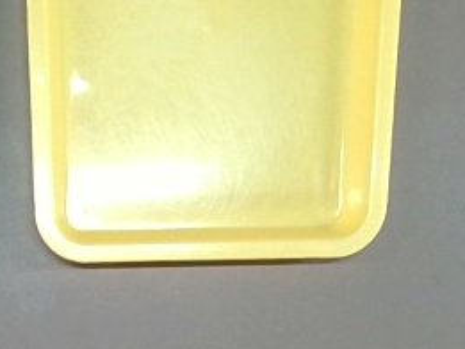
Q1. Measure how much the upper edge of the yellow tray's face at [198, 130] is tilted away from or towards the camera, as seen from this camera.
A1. 11° away from the camera

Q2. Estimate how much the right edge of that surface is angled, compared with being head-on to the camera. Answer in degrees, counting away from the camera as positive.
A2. 11

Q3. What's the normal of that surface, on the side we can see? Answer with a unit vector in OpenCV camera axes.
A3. (0.23, -0.14, -0.96)

